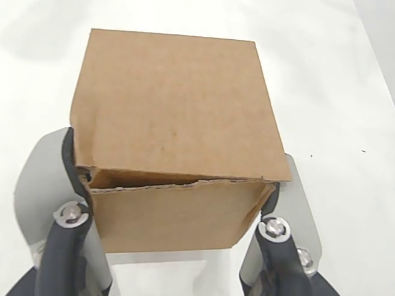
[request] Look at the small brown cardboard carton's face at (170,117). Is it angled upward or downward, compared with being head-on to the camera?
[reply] Up
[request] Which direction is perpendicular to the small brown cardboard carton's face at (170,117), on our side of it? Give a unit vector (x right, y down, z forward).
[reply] x=0.16, y=-0.54, z=-0.83
